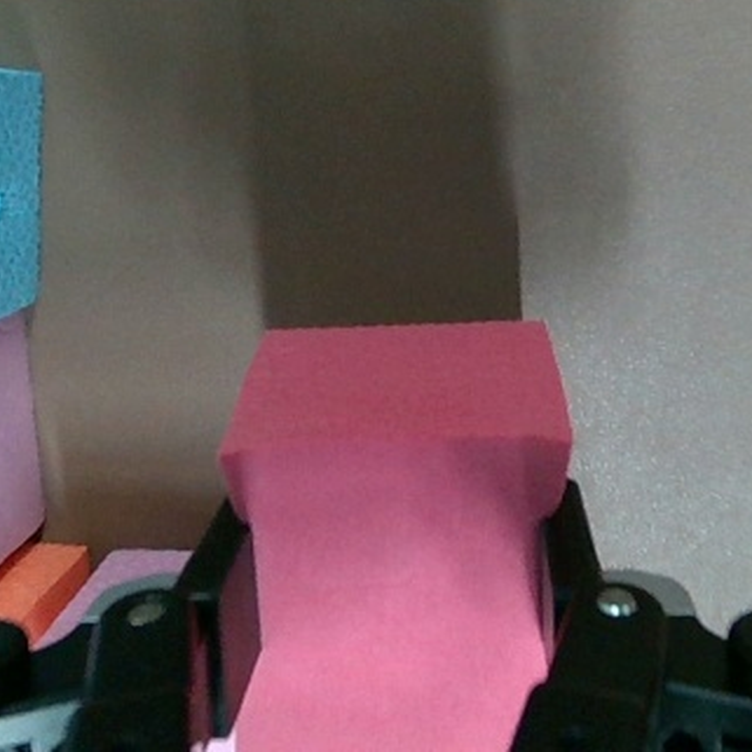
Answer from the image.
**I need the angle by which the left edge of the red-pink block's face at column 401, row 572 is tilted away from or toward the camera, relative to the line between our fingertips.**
0 deg

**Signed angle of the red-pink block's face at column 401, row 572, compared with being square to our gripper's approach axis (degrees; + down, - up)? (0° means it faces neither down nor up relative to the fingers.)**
3

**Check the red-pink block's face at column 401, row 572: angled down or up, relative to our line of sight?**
down

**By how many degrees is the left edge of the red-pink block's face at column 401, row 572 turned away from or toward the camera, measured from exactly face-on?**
3 deg away

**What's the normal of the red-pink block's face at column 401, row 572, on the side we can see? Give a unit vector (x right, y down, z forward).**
(-0.08, 0.36, -0.93)

